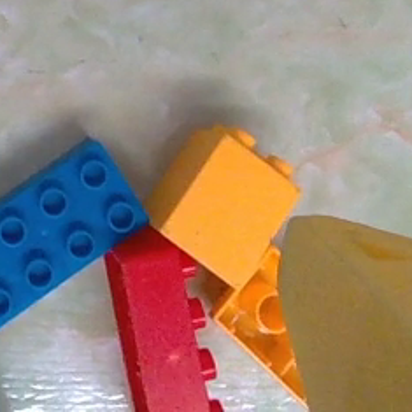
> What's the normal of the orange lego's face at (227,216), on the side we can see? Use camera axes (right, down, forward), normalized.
(0.30, 0.14, -0.94)
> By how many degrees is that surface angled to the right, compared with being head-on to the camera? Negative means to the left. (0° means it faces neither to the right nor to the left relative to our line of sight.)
19
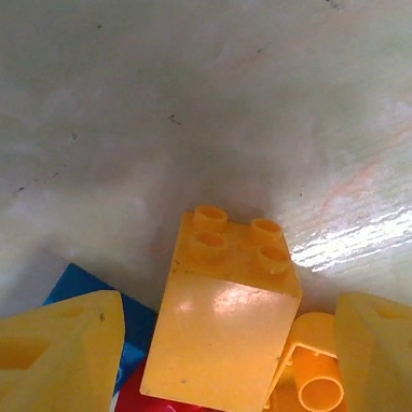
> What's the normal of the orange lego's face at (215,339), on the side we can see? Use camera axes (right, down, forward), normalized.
(-0.05, 0.38, -0.92)
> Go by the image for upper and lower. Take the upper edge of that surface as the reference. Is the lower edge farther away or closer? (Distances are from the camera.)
Farther away.
